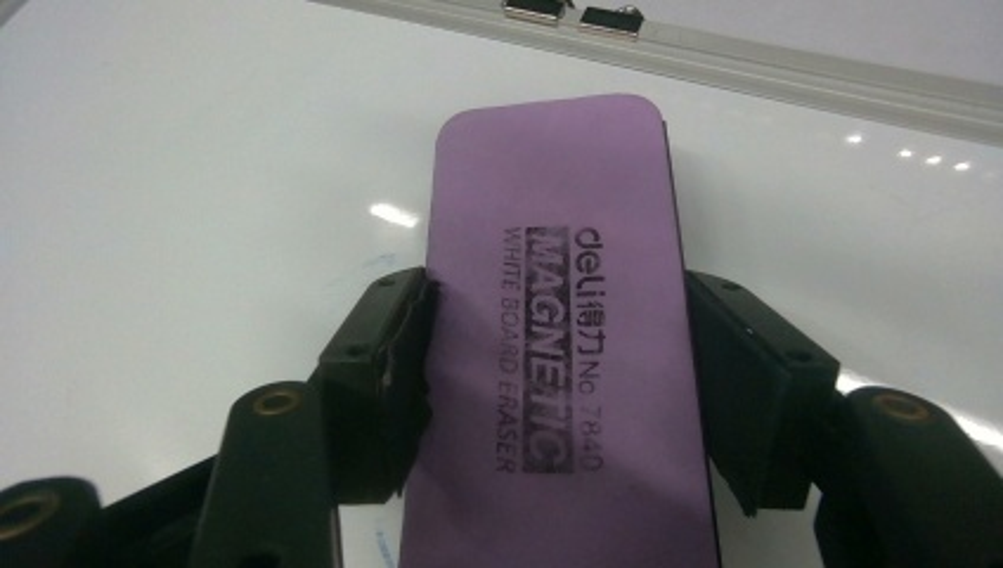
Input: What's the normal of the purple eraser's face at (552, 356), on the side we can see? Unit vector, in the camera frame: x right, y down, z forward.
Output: x=-0.16, y=-0.32, z=-0.93
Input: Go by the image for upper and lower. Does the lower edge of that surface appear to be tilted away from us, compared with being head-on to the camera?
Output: no
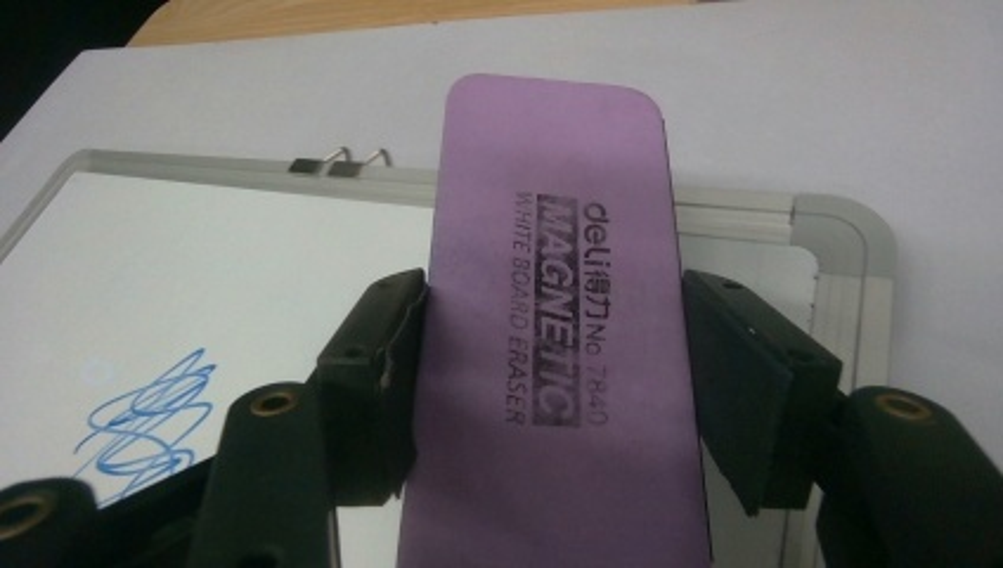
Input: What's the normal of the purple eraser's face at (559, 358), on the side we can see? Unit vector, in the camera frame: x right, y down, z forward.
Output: x=0.02, y=-0.39, z=-0.92
